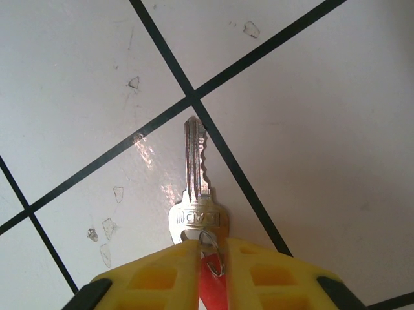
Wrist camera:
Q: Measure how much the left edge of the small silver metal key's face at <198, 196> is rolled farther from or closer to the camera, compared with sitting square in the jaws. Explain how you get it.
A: Normal (right, down, forward): x=-0.27, y=0.11, z=-0.96
Line between the fingertips: x=1.00, y=-0.02, z=-0.01
Result: farther by 15°
